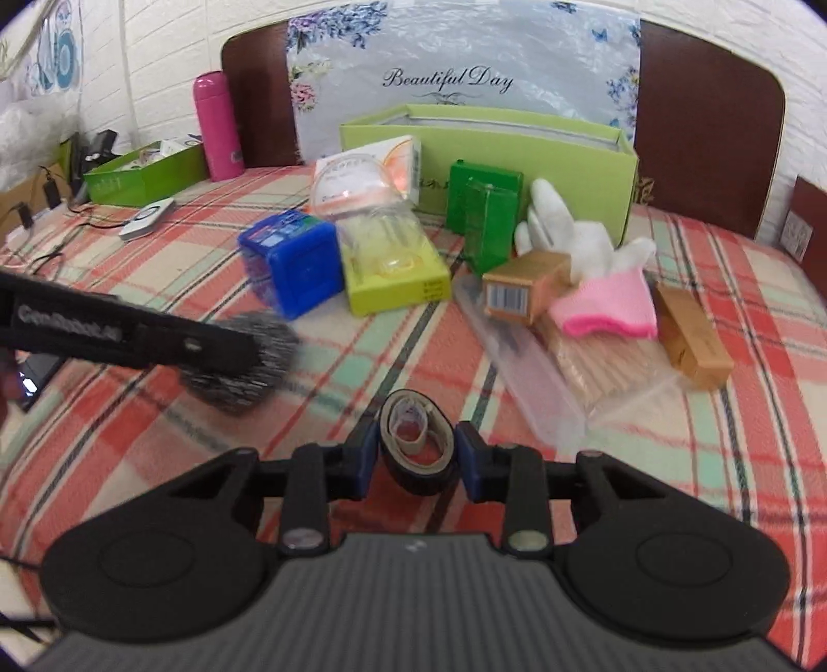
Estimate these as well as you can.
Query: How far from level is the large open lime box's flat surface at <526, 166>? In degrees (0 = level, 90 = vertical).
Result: 89 deg
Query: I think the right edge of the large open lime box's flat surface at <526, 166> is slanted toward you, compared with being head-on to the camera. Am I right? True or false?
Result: true
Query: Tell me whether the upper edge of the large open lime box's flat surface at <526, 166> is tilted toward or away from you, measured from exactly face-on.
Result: toward
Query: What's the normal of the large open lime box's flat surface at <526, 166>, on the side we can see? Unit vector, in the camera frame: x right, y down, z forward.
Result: (-0.40, 0.63, -0.67)
